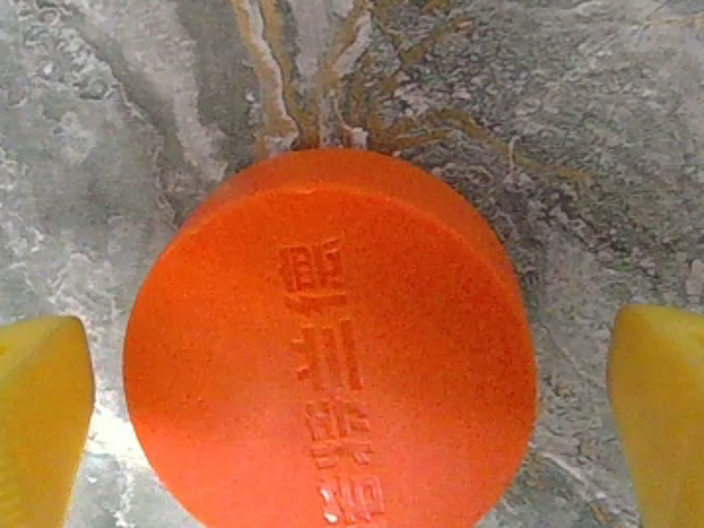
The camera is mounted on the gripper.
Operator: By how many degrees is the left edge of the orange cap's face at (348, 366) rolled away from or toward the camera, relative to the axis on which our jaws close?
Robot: 5 deg away
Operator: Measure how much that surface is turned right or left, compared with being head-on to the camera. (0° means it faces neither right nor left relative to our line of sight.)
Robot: 5 deg left
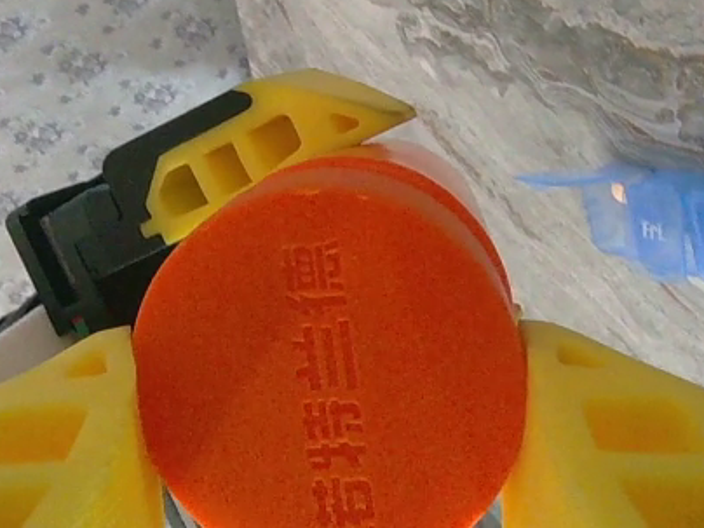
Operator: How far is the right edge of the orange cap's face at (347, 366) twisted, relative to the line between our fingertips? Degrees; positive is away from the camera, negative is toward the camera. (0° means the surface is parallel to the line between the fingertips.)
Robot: -7
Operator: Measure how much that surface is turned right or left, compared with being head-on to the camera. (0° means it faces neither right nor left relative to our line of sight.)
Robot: 5 deg left
